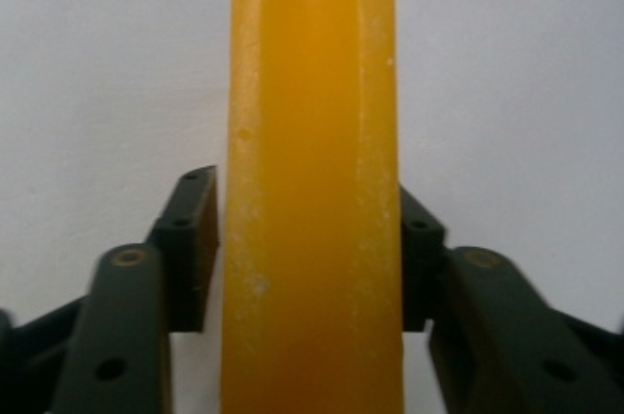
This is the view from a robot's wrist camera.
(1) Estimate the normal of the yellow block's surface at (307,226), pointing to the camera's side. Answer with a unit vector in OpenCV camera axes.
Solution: [0.14, -0.10, -0.99]
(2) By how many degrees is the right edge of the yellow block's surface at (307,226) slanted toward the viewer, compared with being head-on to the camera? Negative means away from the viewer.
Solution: -7
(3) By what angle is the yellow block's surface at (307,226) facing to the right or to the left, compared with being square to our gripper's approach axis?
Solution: 0°
